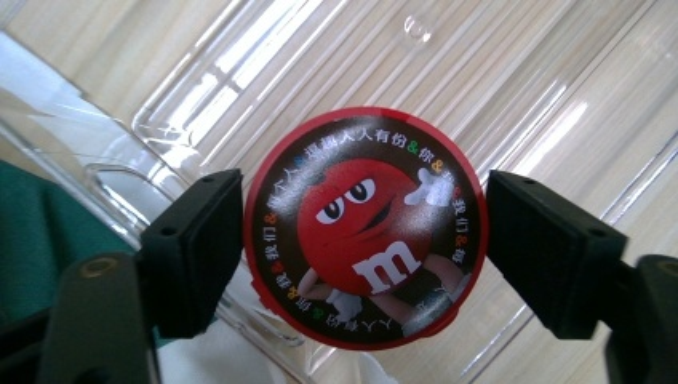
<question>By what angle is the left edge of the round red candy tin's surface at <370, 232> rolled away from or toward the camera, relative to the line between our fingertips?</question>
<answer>Away by 1 degree.</answer>
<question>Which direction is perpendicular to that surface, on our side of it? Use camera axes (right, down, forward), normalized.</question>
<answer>(-0.02, 0.03, -1.00)</answer>
